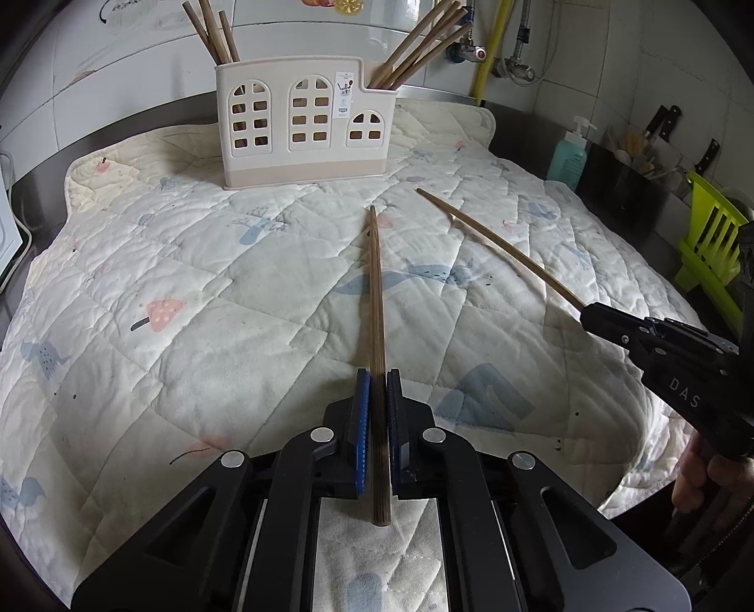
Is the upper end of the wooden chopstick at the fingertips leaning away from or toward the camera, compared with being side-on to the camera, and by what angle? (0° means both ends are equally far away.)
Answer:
away by 47 degrees
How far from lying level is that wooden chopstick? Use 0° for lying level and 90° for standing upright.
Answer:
1 degree
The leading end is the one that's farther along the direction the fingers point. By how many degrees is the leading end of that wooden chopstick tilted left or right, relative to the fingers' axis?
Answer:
left by 1 degree
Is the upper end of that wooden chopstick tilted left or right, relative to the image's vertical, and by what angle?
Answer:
left by 1 degree
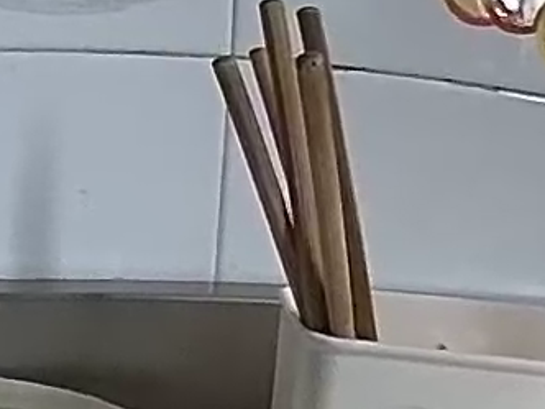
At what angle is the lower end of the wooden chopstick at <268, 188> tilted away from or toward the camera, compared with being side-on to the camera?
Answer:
away by 25 degrees
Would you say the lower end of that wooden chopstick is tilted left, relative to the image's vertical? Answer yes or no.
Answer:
no
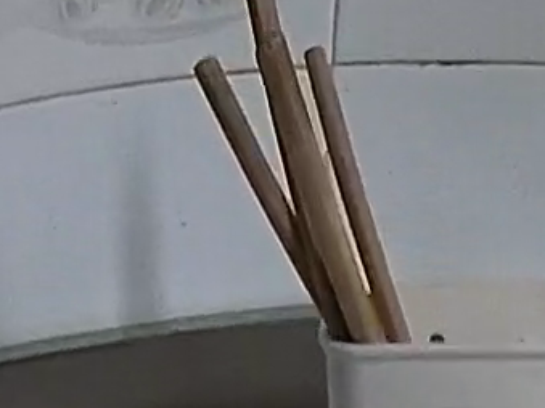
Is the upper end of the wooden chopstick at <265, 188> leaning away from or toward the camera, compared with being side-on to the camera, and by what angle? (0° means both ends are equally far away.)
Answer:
toward by 15 degrees
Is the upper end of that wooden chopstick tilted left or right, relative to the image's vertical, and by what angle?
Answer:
left by 26 degrees
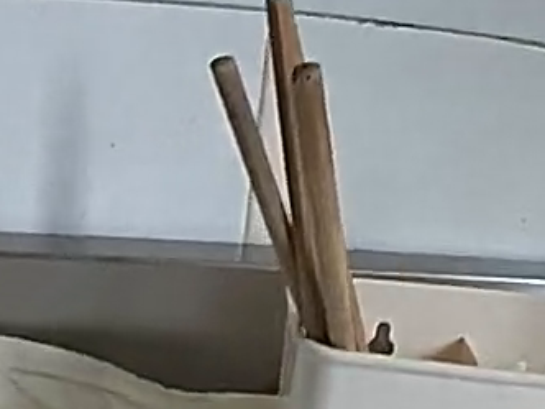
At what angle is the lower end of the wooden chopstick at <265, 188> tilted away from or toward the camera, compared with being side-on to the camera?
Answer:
away by 28 degrees
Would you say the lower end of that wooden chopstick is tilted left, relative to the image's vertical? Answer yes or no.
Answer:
no
